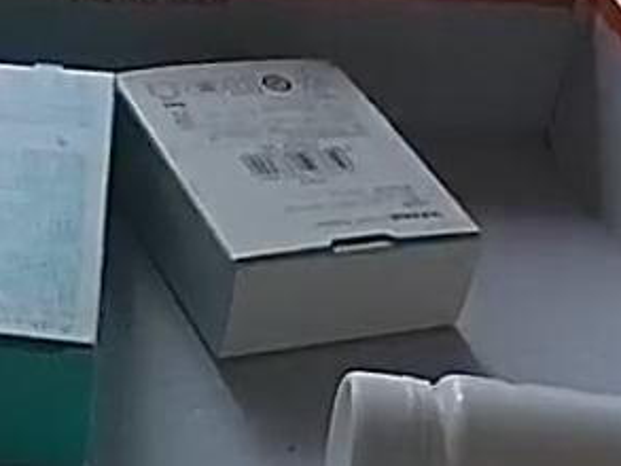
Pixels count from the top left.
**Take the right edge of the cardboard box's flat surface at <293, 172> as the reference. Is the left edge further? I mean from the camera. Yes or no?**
No

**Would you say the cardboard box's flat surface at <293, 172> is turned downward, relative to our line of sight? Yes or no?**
No

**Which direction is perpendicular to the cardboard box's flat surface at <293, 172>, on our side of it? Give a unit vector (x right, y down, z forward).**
[0.18, -0.81, -0.56]

